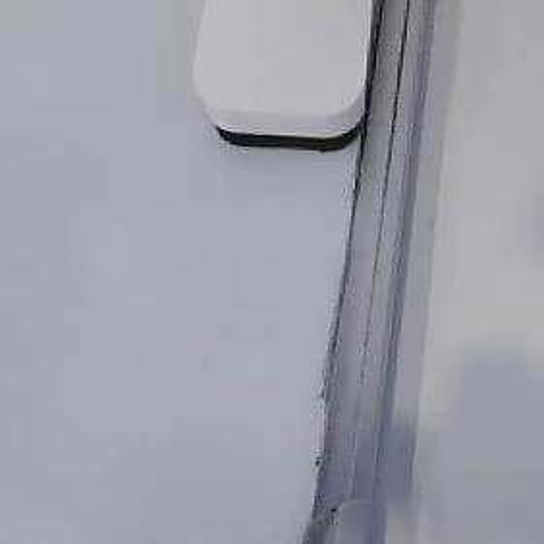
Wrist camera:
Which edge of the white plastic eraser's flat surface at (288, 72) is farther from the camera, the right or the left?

Left.

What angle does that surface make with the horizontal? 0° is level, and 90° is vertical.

5 degrees.

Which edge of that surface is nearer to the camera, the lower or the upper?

Lower.

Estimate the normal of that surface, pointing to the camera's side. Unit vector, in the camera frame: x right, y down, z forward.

x=-0.15, y=-0.45, z=-0.88

